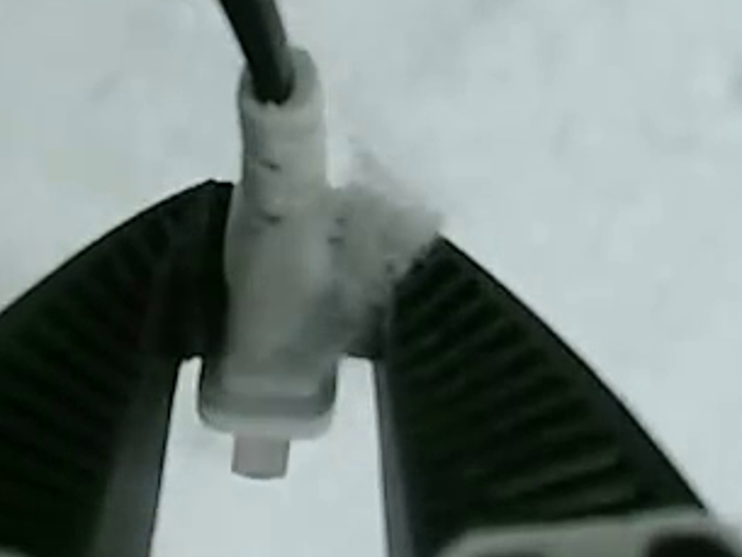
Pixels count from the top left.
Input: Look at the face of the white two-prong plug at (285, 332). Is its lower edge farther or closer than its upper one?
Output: Farther.
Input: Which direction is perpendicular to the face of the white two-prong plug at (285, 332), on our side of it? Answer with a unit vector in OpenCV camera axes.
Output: x=0.05, y=0.35, z=-0.94
